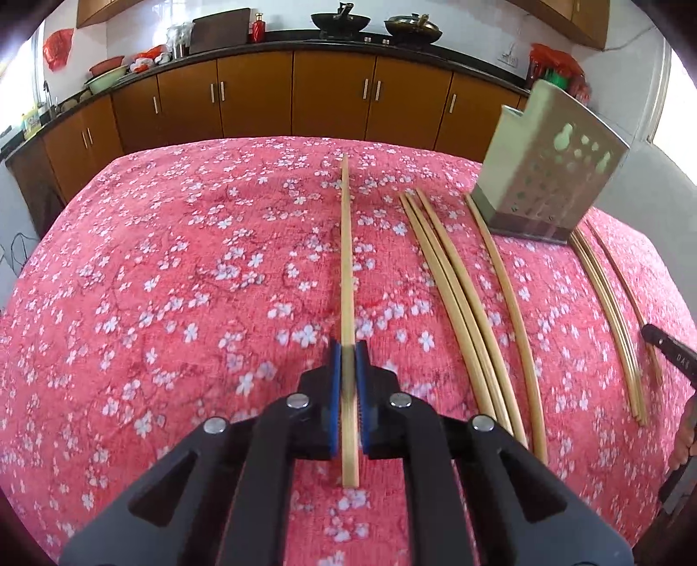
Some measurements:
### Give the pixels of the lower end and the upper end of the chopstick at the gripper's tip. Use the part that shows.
(351,487) and (344,153)

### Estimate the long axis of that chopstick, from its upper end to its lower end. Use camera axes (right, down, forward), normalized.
x=0.02, y=0.78, z=-0.63

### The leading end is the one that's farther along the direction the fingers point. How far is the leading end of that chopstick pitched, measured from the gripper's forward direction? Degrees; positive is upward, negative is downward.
36

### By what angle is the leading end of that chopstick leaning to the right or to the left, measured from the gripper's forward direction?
left by 1°

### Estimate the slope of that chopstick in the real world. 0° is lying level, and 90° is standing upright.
1°

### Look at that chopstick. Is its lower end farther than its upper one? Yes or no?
no

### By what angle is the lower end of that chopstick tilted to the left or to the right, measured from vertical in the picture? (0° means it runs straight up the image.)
right by 1°

